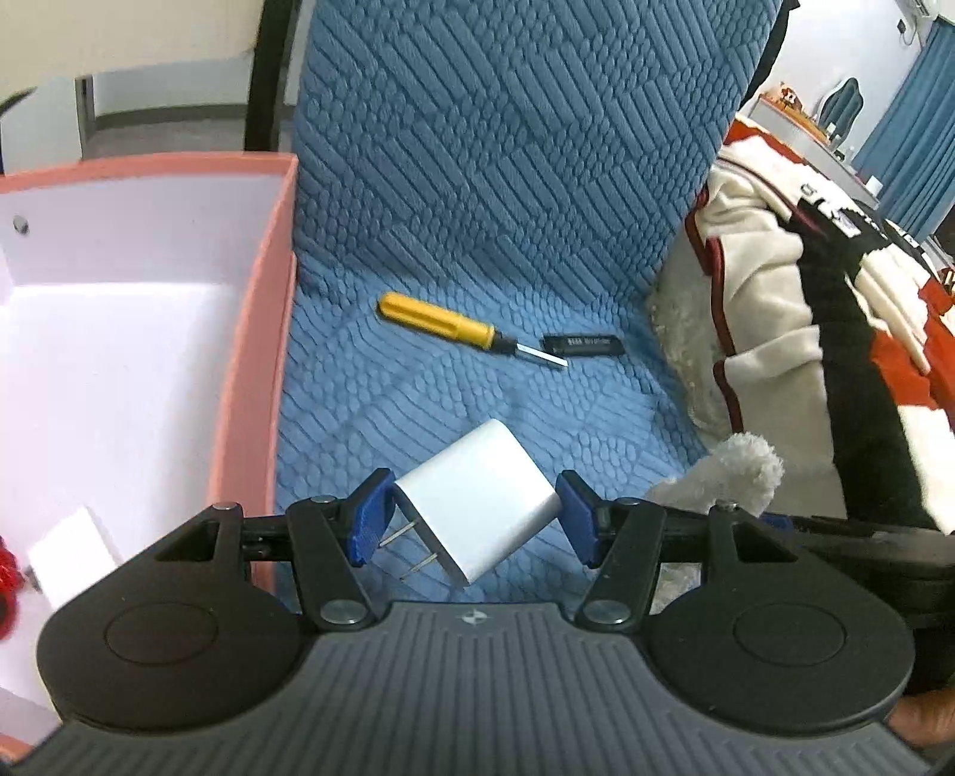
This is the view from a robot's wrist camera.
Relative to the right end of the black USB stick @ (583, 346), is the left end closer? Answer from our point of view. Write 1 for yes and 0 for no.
1
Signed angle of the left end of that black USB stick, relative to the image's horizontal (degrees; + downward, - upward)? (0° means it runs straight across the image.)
-1
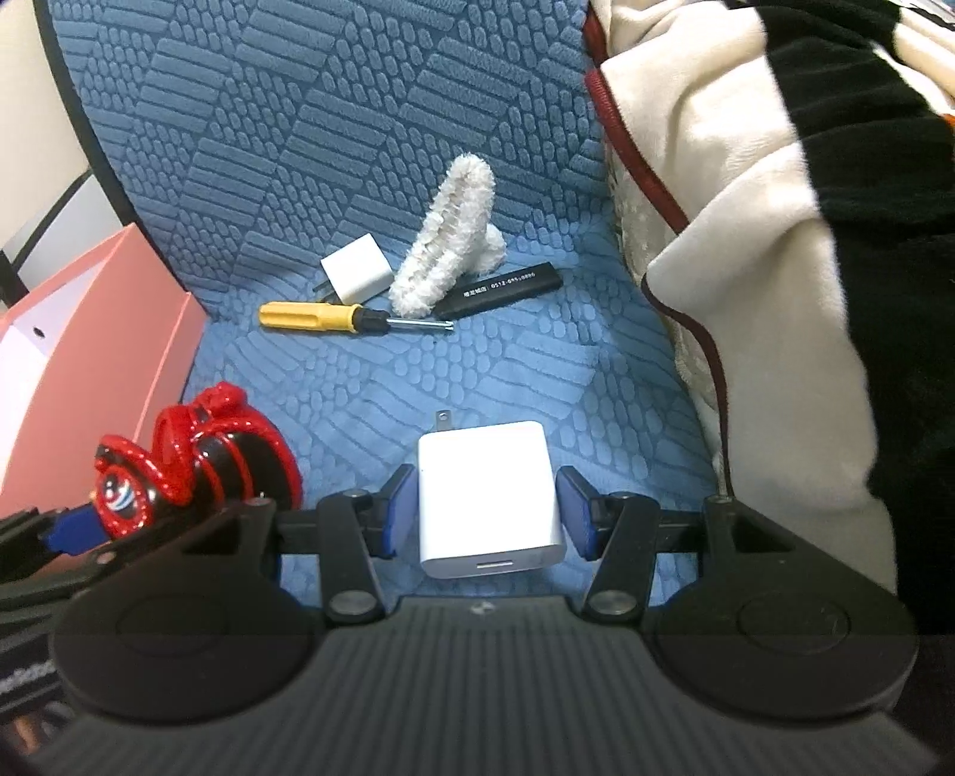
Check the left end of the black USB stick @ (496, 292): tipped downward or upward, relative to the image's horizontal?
Down.
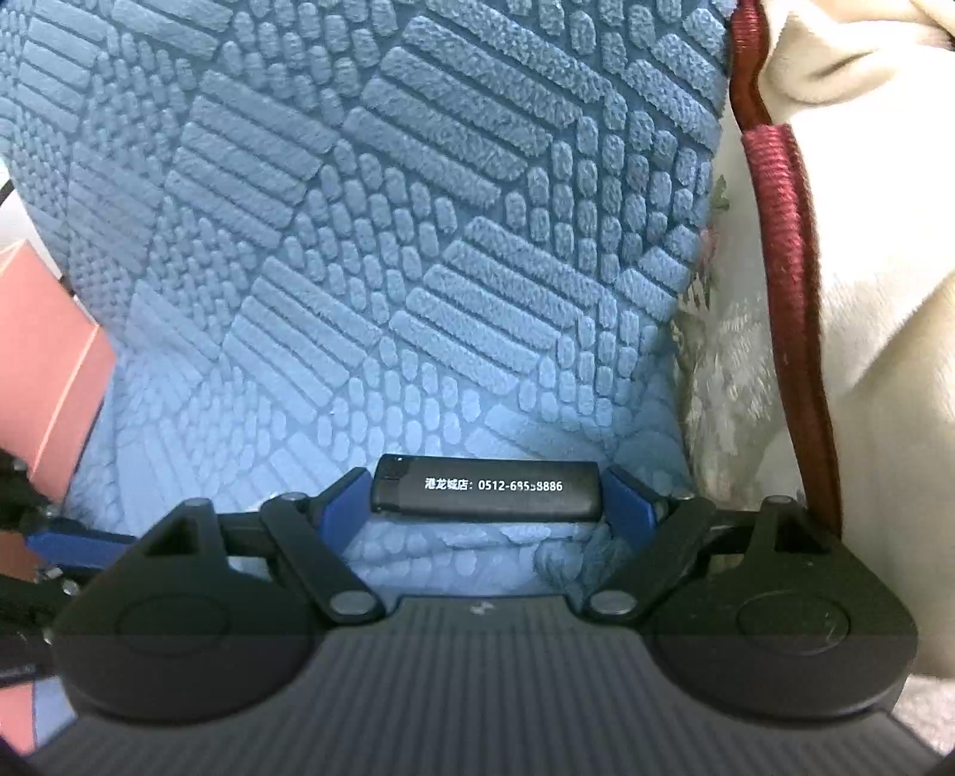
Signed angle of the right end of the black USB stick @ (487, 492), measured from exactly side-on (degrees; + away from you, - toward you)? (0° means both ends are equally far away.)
-1
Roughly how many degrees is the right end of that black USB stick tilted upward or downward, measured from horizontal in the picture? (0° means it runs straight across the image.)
Down by 3 degrees.
